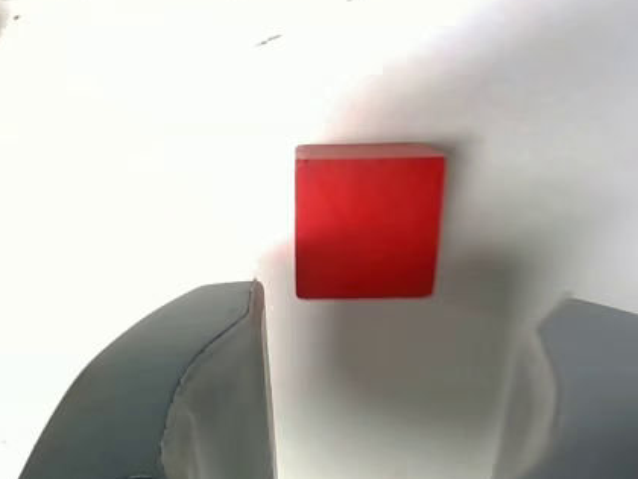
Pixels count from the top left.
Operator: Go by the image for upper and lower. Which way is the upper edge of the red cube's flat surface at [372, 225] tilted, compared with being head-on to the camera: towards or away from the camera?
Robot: Towards.
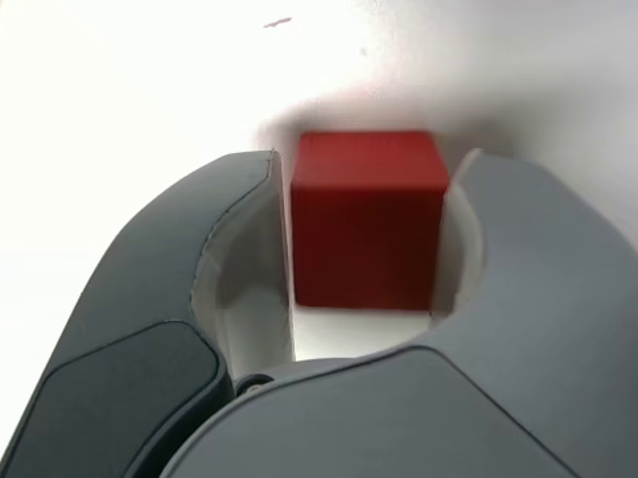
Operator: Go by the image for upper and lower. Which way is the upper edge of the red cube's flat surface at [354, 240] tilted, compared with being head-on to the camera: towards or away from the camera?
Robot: Towards.
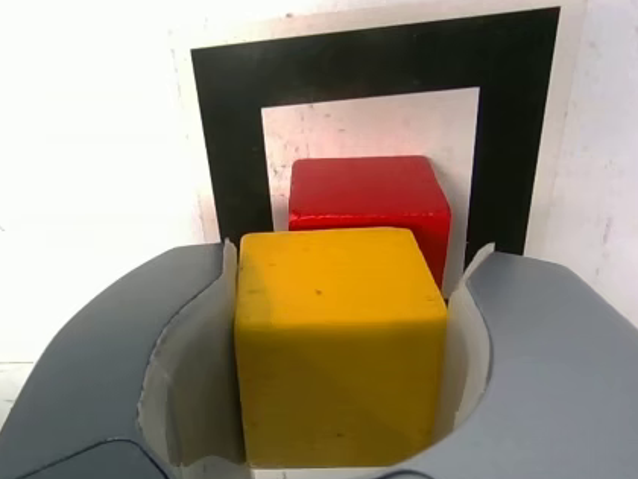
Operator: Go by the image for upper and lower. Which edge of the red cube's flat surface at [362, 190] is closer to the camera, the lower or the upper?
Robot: Lower.
